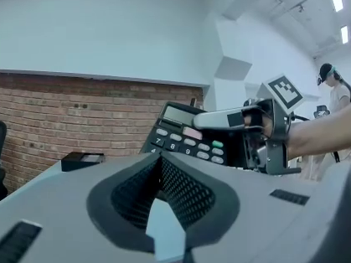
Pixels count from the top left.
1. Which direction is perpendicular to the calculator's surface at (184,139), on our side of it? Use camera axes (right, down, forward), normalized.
x=0.24, y=-0.47, z=-0.85
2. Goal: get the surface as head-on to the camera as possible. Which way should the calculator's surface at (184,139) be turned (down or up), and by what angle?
Turn it 26° down.
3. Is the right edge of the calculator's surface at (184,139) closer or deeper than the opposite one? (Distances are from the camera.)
Deeper.
